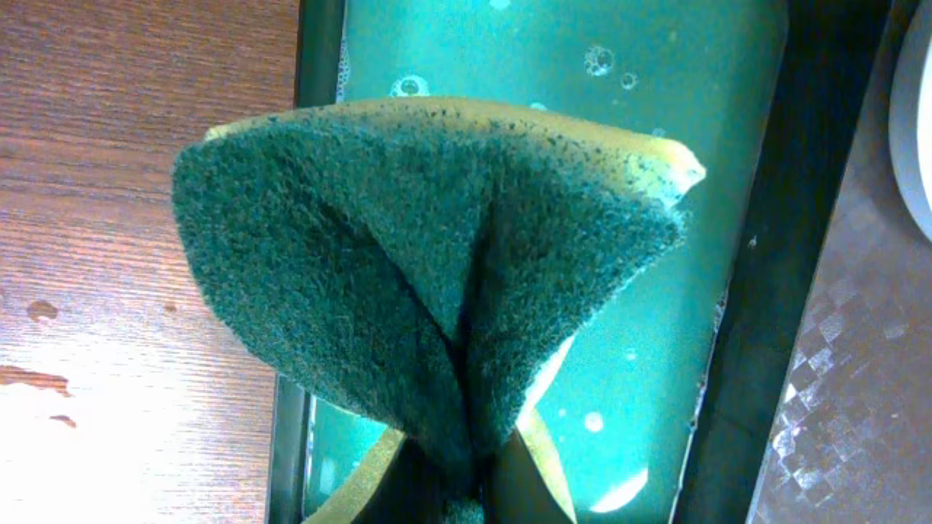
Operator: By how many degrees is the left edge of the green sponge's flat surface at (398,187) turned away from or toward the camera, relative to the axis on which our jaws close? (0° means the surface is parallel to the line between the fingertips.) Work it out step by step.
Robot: Normal (right, down, forward): [-0.02, 0.26, -0.97]
Line between the fingertips: [1.00, 0.01, 0.00]
Result: Away by 1 degree.
